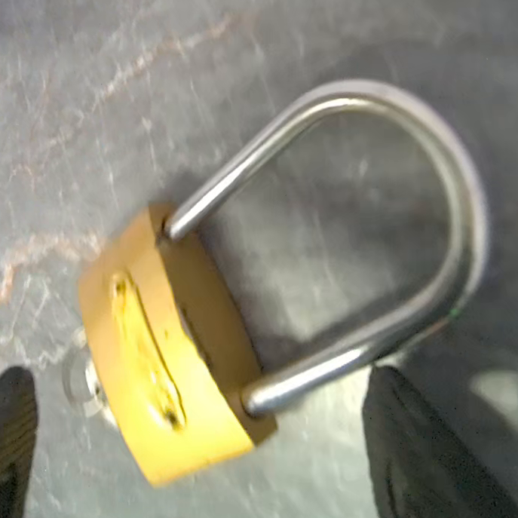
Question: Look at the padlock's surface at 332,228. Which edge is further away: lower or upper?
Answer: Lower.

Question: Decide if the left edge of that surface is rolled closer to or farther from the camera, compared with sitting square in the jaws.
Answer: Farther.

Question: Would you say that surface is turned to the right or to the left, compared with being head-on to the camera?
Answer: Left.

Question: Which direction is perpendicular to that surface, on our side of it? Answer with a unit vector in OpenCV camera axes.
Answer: [-0.60, 0.27, -0.75]

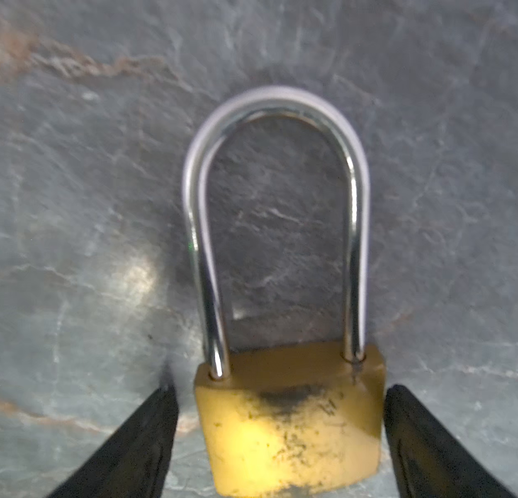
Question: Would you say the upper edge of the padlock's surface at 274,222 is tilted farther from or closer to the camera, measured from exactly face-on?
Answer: Closer.

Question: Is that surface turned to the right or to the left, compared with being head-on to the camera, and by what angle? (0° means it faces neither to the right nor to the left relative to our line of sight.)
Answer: Right by 5°.

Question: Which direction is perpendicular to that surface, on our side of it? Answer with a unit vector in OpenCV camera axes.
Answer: [0.03, 0.37, -0.93]

